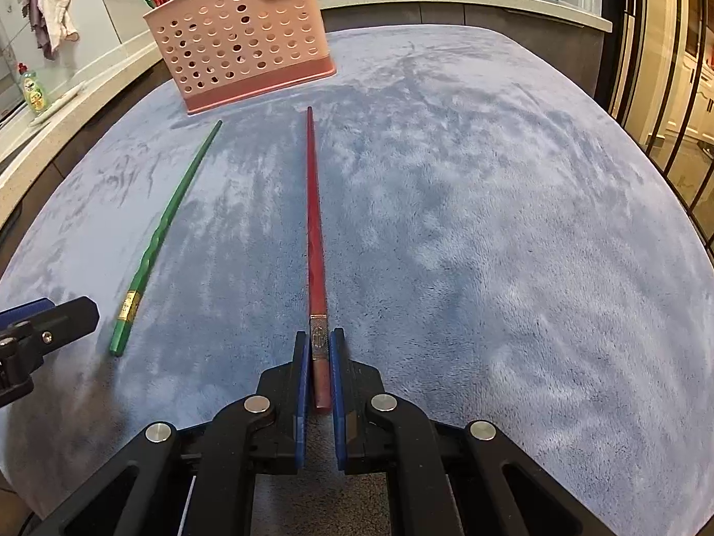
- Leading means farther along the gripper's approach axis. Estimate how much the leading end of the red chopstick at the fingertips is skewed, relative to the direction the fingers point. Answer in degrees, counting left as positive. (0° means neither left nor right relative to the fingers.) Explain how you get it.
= Ends: upper (309, 106); lower (322, 412)
Axis, lower to upper (right, down, forward): (-0.11, -0.77, 0.62)
Fingers: (-0.11, -0.27, 0.96)
Result: 3
